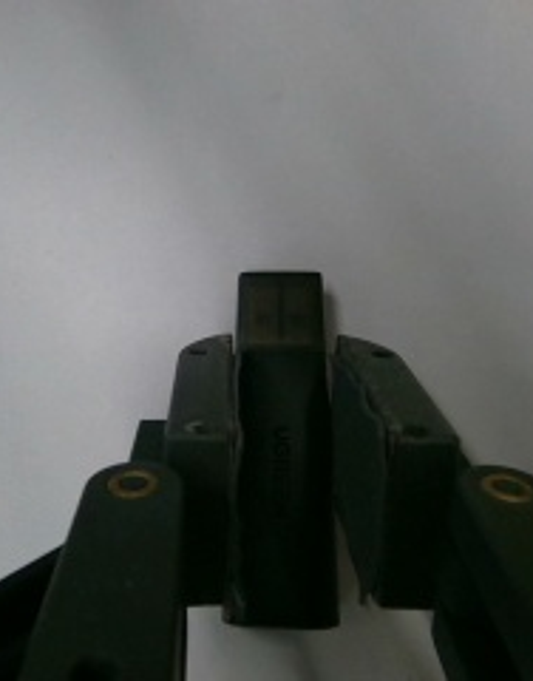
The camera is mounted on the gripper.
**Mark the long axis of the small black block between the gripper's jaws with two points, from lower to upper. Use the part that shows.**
(x=285, y=627) and (x=281, y=273)

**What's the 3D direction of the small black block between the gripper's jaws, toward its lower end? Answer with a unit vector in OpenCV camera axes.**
[0.00, 0.96, -0.28]

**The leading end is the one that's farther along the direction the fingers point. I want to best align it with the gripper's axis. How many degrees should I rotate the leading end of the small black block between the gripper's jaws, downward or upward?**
Turn it down by 56 deg.

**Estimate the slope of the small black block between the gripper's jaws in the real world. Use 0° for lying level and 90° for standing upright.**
3 deg.

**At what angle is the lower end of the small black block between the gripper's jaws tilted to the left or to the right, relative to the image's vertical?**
Right by 1 deg.

